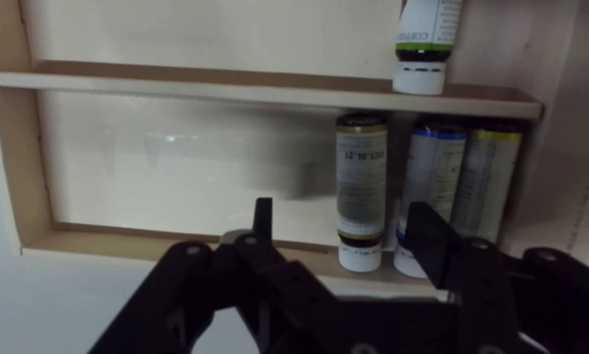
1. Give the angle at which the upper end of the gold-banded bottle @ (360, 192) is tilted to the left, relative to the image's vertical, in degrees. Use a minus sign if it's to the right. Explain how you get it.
Ends: upper (363, 113); lower (357, 272)
Result: -2
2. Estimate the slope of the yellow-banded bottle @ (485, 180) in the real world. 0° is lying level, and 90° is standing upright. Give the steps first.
Ends: upper (499, 122); lower (471, 237)
Axis, lower to upper (right, down, forward): (0.06, -0.95, -0.31)
Up: (-0.02, 0.32, -0.95)
Result: 1 deg.
